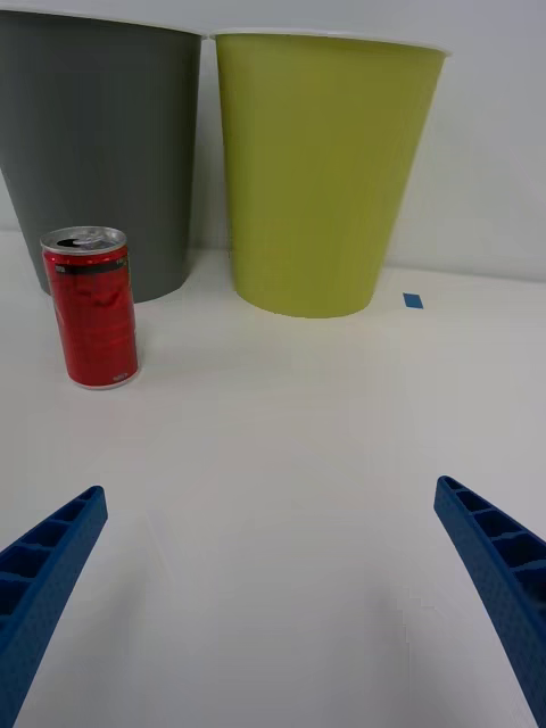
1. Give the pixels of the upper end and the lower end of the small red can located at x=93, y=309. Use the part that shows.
x=83, y=227 and x=103, y=388
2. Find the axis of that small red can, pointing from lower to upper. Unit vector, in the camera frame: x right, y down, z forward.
x=0.10, y=-0.84, z=-0.54
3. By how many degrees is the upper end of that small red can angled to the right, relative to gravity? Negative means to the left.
2
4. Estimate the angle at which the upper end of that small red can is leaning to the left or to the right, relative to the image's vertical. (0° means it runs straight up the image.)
to the left by 7 degrees
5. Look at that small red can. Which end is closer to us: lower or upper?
the upper end
